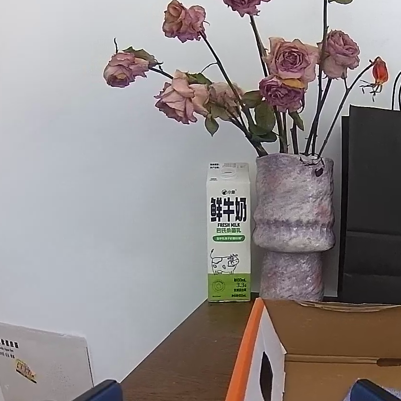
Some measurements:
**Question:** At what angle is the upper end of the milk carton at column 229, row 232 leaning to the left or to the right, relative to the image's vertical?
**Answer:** Left by 1°

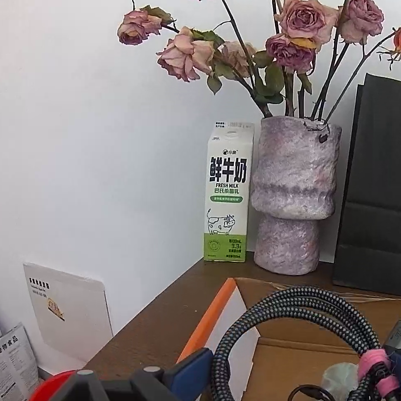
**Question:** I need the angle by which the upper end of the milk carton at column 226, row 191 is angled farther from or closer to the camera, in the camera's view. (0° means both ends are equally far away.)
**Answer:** Closer by 7°

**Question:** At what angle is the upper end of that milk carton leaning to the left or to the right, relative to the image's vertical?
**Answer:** Right by 2°

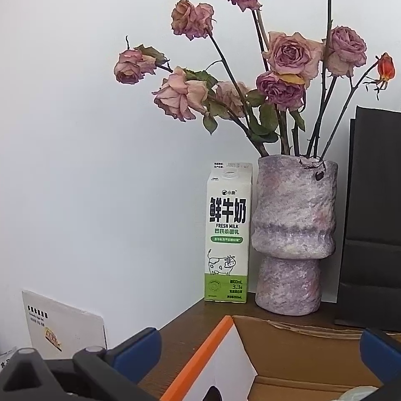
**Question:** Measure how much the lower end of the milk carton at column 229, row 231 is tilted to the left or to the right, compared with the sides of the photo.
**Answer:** Left by 3°

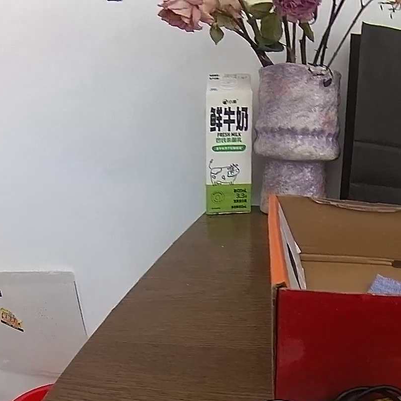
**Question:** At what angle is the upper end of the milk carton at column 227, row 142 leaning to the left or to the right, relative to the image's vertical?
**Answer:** 0°

